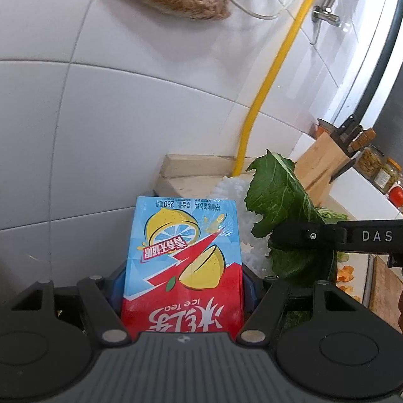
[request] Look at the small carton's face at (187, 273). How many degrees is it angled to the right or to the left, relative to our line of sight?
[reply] To the right by 3 deg
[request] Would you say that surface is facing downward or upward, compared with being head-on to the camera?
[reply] Upward
